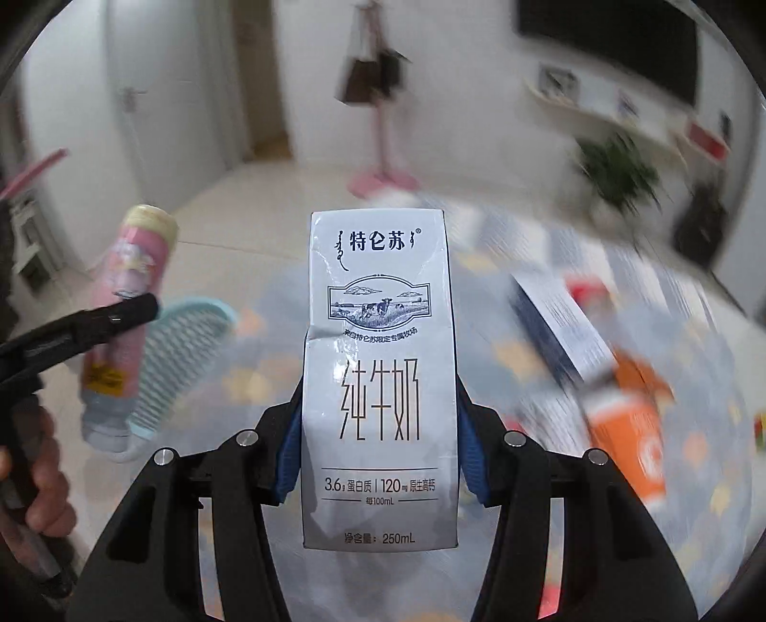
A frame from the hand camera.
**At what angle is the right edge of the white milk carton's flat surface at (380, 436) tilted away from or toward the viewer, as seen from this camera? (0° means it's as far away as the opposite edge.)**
toward by 1°

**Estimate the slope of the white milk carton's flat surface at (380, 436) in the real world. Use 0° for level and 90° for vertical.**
22°

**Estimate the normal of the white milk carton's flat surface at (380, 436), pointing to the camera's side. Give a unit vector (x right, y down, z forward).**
(-0.01, -0.36, -0.93)

